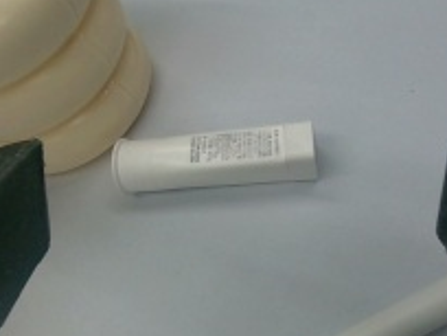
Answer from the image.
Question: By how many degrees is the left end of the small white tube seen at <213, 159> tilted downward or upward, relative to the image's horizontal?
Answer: down by 6 degrees

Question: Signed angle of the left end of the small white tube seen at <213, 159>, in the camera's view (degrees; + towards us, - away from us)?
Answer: -13

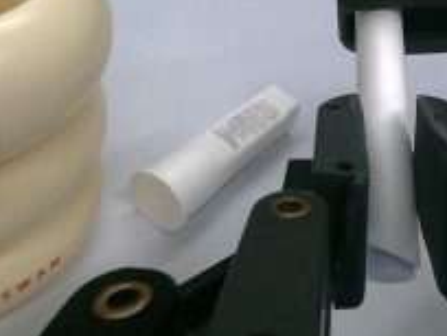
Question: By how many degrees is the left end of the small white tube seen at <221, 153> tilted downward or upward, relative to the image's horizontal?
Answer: down by 38 degrees

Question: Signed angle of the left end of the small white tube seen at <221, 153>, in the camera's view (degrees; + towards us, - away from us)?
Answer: 42

